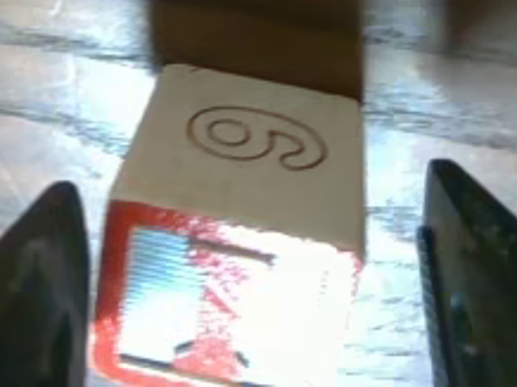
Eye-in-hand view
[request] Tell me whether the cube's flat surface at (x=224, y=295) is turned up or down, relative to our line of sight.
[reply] down
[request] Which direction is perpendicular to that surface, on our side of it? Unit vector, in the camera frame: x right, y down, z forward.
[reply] [-0.05, 0.55, -0.83]
